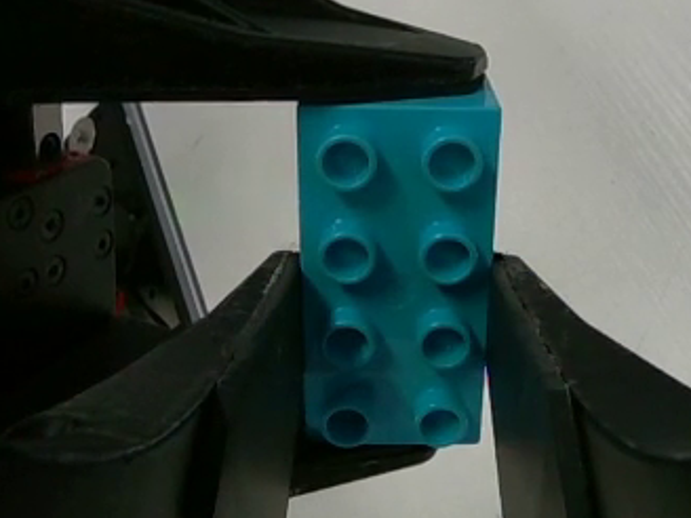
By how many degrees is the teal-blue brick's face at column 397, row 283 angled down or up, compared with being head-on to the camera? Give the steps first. Normal (right, down, forward): [-0.05, 0.42, -0.91]
Result: 26 degrees down.
